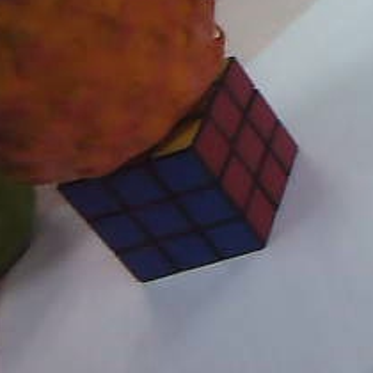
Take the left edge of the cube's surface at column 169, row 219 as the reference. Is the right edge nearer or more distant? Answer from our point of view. Nearer.
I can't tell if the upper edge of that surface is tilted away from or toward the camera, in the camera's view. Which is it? Toward the camera.
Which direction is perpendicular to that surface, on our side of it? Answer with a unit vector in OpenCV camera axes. x=-0.25, y=0.71, z=-0.66
